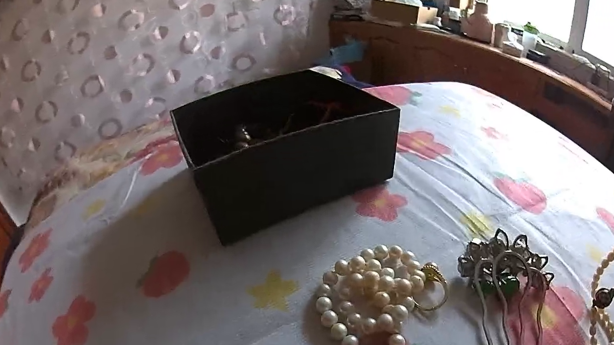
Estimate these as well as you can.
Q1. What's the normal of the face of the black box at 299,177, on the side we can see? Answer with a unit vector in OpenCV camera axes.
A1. x=0.46, y=0.46, z=-0.76

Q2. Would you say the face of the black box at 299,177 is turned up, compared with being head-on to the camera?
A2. no

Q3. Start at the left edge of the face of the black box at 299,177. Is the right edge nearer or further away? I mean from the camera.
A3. further away

